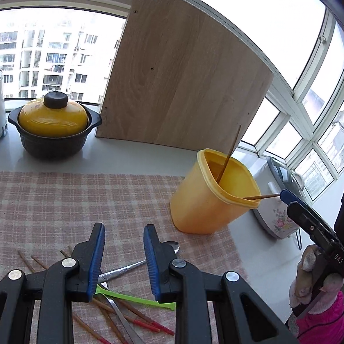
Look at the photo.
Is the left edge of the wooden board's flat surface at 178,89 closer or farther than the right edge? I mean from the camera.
Closer.
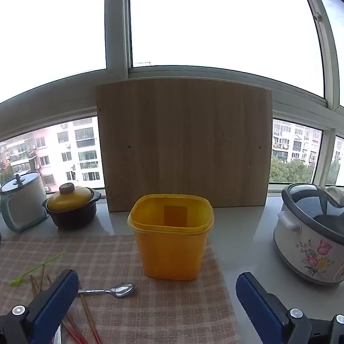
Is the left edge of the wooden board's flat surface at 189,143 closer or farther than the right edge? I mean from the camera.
Closer.
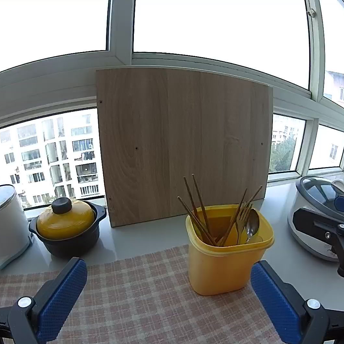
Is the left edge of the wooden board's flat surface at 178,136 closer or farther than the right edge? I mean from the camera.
Closer.
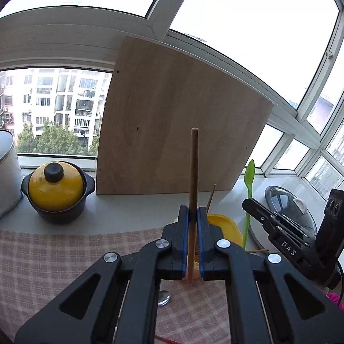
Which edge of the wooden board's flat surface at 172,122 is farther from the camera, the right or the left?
The right edge.
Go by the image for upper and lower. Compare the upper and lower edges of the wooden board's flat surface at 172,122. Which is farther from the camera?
The lower edge.
